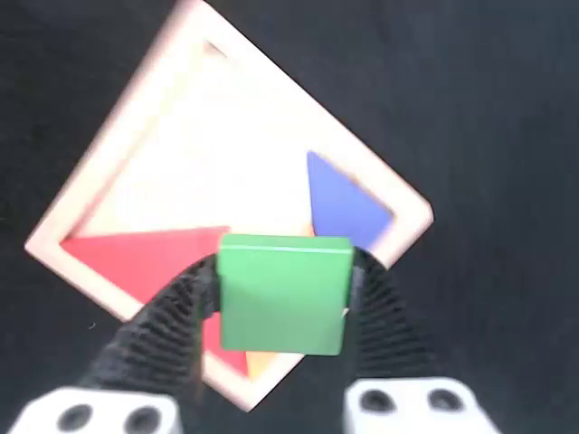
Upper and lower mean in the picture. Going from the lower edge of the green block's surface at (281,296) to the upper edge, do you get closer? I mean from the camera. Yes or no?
yes

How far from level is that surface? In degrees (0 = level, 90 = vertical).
10°

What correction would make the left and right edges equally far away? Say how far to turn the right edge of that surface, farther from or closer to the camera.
turn it 3° farther from the camera

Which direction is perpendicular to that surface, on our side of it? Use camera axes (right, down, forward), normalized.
(-0.02, 0.36, -0.93)

